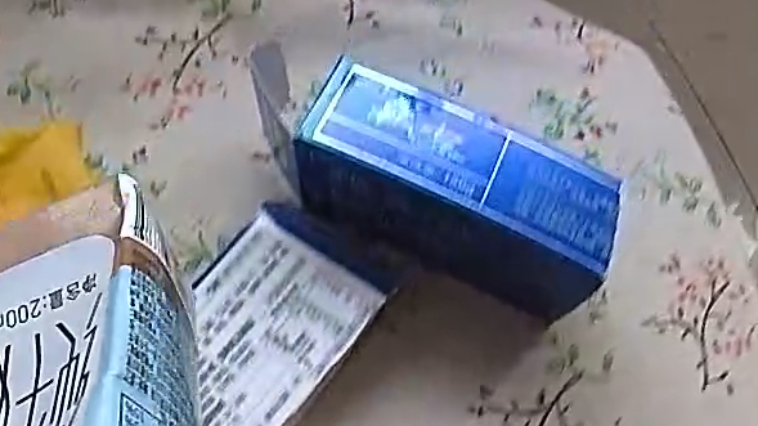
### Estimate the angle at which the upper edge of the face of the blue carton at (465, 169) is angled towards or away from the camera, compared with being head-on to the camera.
away from the camera by 36°

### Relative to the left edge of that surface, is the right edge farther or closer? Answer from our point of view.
farther

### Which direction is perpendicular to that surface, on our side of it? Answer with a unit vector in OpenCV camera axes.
x=0.09, y=-0.53, z=-0.84

